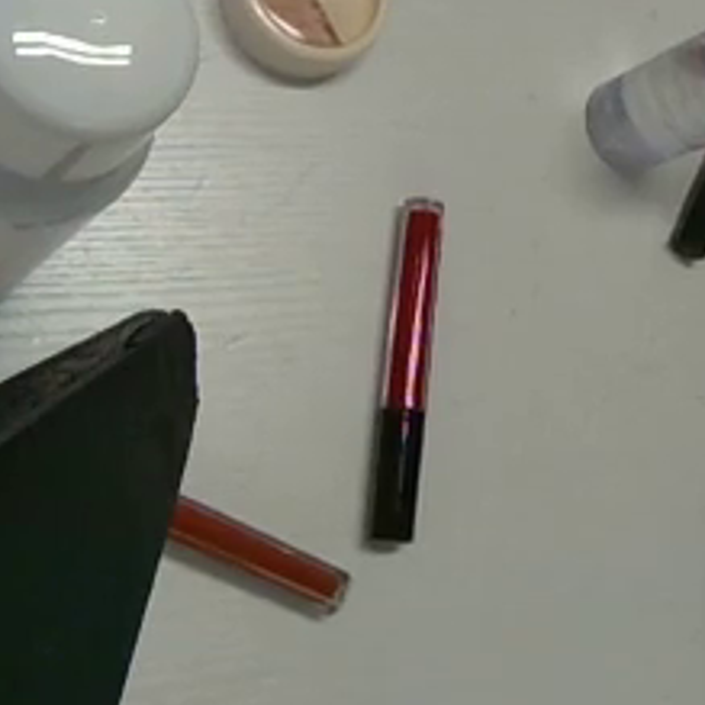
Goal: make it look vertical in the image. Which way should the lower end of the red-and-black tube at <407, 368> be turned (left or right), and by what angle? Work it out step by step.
Ends: lower <390, 543>; upper <423, 199>
Result: turn it 6 degrees right
